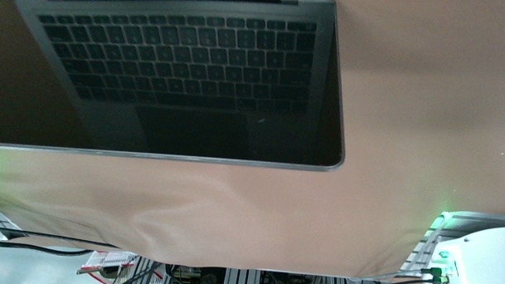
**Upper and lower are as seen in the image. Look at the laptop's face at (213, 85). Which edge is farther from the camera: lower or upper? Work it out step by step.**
Normal (right, down, forward): (-0.07, -0.75, -0.66)
Result: The upper edge.

